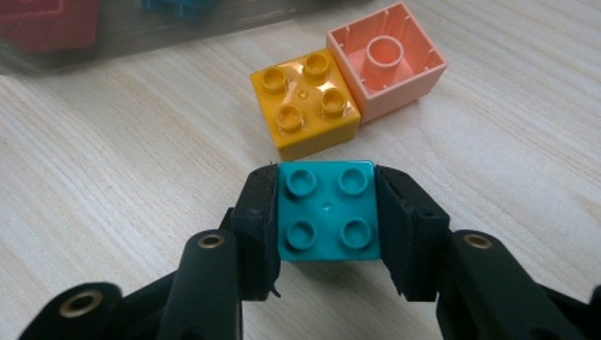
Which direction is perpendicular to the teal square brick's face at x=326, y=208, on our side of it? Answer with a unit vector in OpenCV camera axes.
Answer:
(0.03, -0.28, -0.96)
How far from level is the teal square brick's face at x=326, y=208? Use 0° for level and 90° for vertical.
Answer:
5°
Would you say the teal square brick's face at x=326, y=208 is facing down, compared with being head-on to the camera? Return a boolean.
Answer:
false
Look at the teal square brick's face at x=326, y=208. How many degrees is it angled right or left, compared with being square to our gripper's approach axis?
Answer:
1° right
